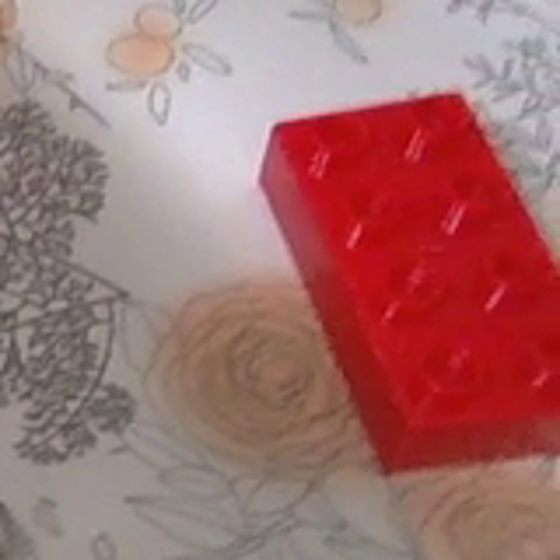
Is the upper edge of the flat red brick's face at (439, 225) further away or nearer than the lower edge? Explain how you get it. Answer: Normal (right, down, forward): [0.12, -0.48, -0.87]
Result: Further away
